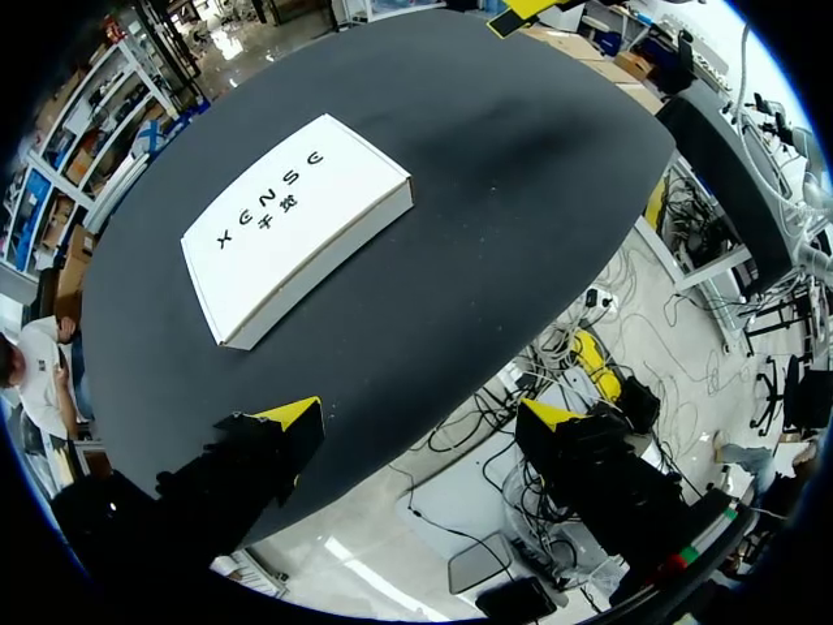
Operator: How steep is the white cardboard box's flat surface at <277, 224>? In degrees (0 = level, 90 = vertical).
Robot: 1 degree
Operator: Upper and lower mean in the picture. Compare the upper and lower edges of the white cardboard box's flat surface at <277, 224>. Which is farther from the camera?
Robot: upper
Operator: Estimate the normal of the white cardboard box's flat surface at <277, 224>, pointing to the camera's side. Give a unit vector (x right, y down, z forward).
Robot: [-0.05, -0.19, -0.98]
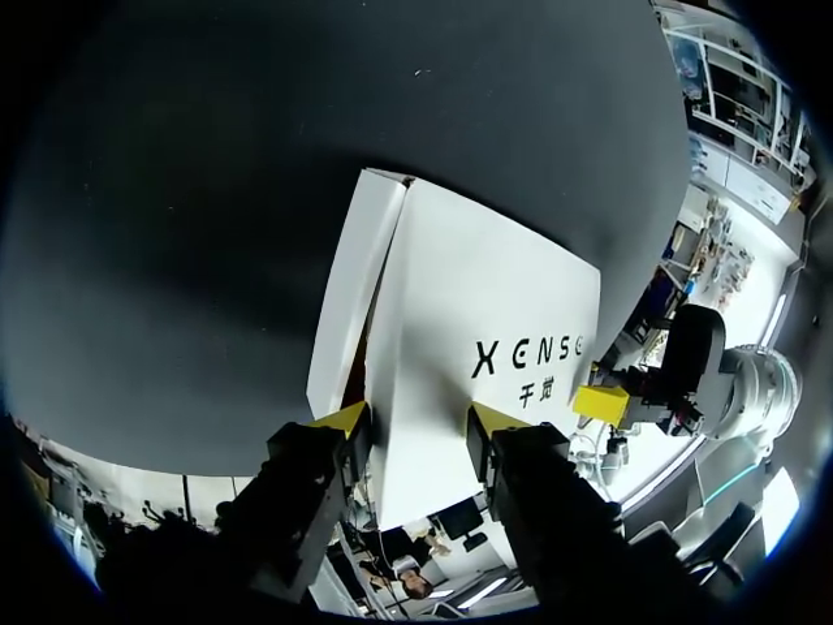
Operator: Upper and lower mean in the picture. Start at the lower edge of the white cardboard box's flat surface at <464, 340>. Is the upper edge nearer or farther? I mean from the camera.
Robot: nearer
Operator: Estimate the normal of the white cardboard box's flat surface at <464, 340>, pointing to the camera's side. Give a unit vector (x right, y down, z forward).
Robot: [0.55, 0.17, -0.81]
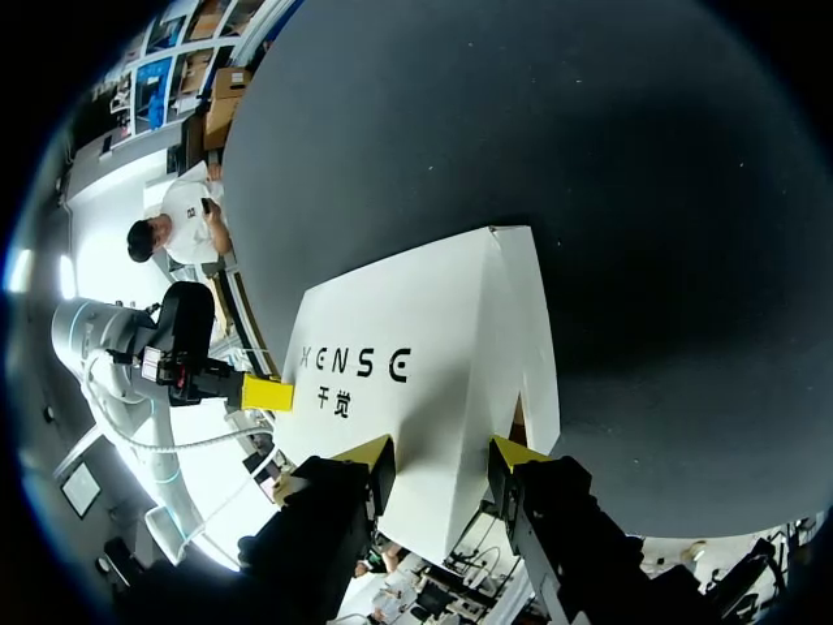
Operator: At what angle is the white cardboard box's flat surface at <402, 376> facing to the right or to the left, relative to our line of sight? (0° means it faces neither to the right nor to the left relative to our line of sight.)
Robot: 47 degrees left
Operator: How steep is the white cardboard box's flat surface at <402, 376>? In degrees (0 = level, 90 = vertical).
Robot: 35 degrees
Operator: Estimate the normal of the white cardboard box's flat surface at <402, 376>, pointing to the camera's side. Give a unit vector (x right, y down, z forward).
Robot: [-0.70, -0.25, -0.67]
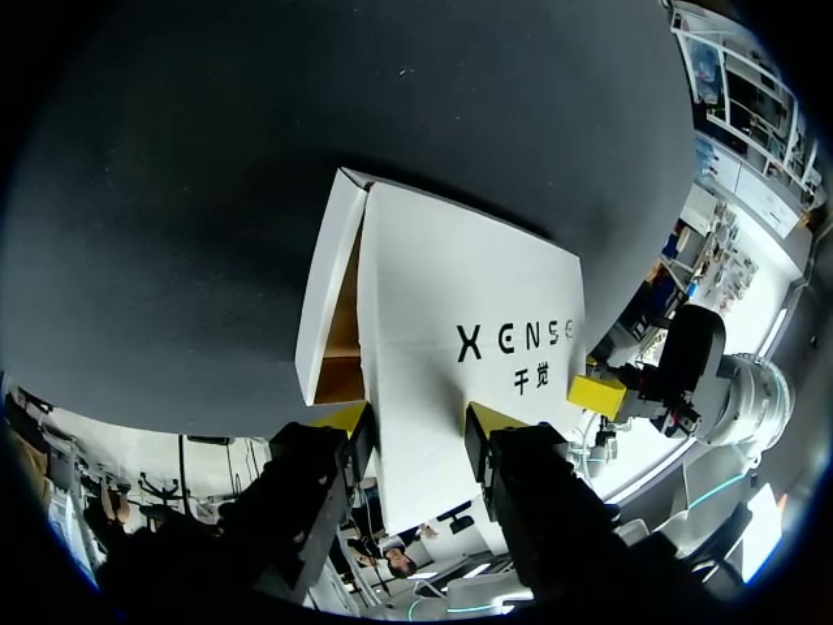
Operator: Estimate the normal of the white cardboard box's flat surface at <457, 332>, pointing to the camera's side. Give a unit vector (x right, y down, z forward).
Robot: [0.59, 0.04, -0.81]
